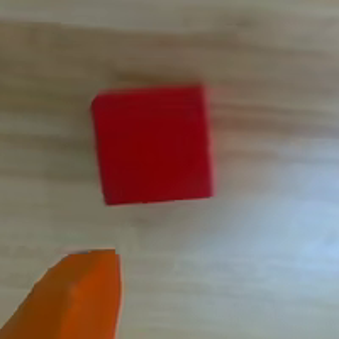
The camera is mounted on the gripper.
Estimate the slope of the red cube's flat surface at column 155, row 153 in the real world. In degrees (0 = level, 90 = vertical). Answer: 3 degrees
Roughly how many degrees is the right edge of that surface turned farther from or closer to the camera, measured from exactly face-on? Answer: Closer to the camera by 7 degrees
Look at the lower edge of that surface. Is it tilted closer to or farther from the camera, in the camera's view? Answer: Farther from the camera
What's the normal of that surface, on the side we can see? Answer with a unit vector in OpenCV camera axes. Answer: x=-0.11, y=0.22, z=-0.97
